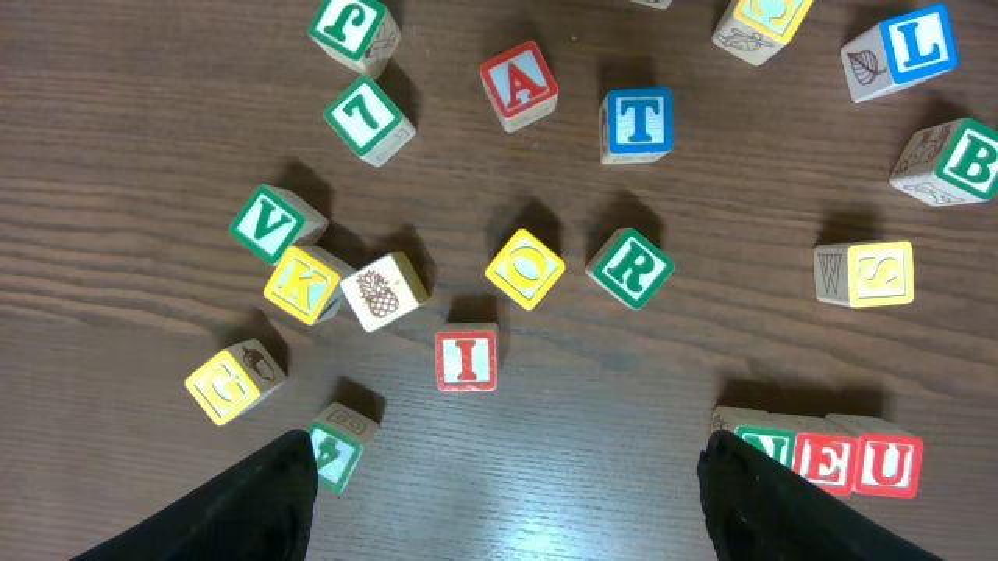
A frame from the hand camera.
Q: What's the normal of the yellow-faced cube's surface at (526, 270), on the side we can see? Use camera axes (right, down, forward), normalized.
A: [-0.05, 0.05, -1.00]
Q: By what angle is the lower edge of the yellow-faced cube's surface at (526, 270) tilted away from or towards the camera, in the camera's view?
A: Away by 2°
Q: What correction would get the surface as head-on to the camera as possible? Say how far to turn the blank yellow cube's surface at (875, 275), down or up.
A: Turn it up by 5°
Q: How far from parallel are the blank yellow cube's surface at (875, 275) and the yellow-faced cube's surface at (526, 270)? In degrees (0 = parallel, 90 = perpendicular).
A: 1°
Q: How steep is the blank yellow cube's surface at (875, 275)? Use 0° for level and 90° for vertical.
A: 1°
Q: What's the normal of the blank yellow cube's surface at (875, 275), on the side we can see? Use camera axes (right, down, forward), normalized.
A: [-0.06, 0.07, -1.00]
